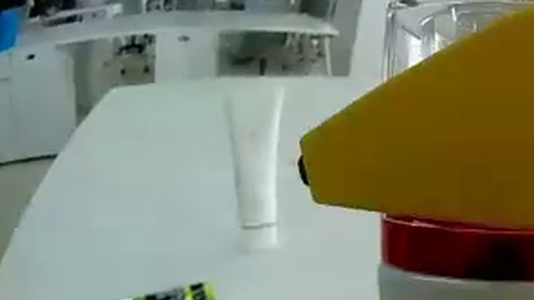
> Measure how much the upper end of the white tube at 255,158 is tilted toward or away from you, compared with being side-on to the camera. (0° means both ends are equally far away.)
toward by 24°
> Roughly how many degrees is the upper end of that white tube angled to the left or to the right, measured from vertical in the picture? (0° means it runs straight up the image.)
left by 1°
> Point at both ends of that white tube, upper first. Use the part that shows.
256,87 and 260,230
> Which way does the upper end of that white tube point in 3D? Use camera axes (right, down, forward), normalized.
x=-0.01, y=-0.93, z=-0.37
